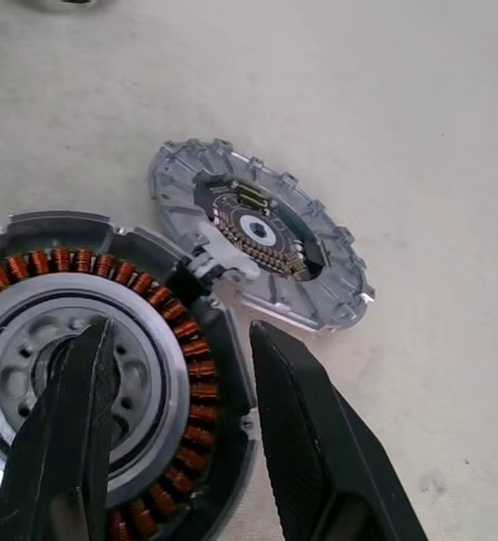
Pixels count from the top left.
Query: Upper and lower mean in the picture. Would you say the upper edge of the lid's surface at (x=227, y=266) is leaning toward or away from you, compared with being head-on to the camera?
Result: away
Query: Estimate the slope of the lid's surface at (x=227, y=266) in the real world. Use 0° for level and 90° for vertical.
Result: 17°
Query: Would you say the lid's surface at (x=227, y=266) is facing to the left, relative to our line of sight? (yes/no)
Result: no
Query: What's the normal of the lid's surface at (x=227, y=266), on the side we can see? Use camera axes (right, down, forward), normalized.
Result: [0.57, -0.67, -0.48]
